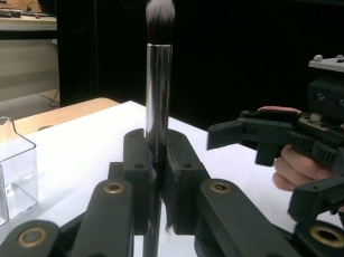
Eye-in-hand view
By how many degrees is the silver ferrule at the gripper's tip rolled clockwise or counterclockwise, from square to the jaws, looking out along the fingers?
CW by 1°
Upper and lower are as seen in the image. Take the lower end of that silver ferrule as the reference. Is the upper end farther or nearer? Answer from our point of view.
nearer
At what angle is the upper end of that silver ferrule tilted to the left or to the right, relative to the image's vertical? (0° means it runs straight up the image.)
right by 3°
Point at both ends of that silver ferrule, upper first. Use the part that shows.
(x=161, y=44) and (x=155, y=161)
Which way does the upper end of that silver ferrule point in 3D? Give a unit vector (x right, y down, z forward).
x=0.06, y=-0.95, z=-0.30
